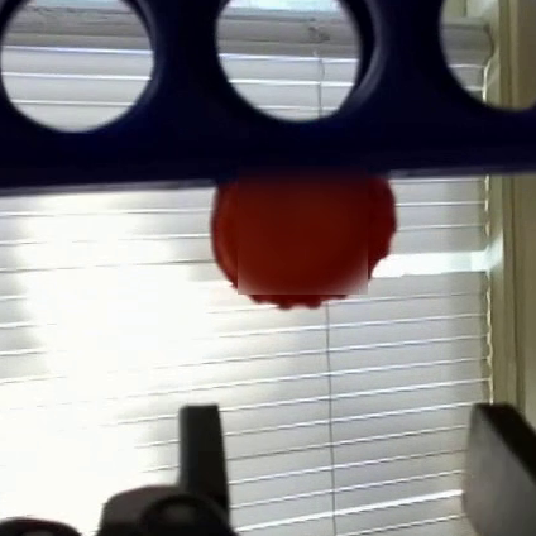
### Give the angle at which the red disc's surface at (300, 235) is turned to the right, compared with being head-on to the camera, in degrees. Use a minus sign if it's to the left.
10

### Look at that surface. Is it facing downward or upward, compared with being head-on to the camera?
downward

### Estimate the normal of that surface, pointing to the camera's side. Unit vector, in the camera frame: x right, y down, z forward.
x=0.14, y=0.20, z=-0.97

